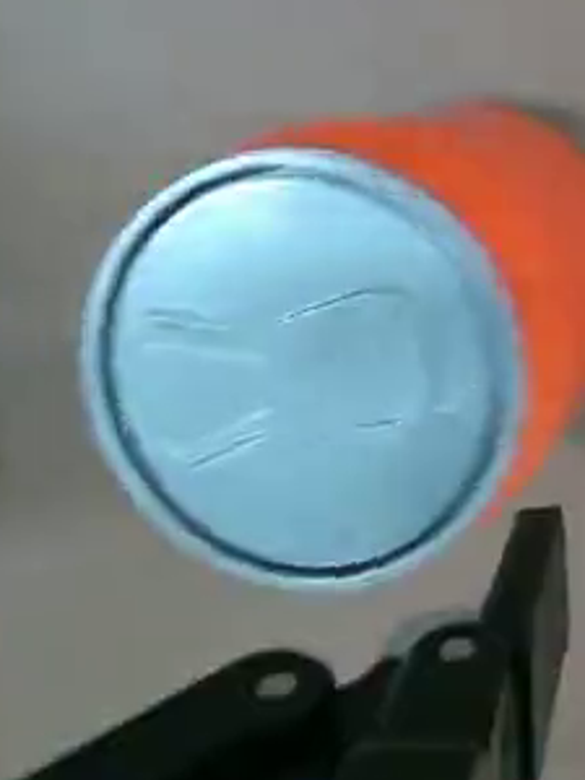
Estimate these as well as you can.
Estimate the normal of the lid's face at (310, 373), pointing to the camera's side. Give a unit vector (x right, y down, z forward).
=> x=-0.43, y=0.29, z=-0.86
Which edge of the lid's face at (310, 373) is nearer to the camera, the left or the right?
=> Right.
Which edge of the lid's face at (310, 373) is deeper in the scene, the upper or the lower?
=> Lower.
